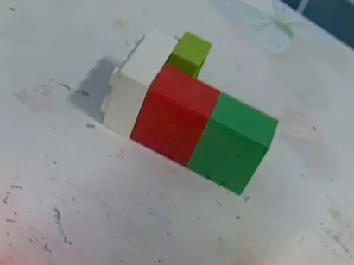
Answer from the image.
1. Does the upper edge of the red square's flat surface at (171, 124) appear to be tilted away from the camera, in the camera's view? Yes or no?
no
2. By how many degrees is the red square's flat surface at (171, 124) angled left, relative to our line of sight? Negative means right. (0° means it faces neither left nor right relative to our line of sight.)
16
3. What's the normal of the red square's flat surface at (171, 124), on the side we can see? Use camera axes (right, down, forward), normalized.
(-0.25, 0.41, -0.88)
